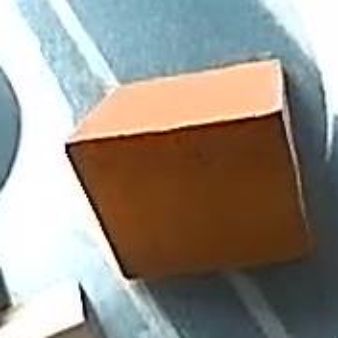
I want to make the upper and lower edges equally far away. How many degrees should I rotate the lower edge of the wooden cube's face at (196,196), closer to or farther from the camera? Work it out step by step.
Normal (right, down, forward): (0.01, 0.80, -0.59)
Result: turn it closer to the camera by 55°
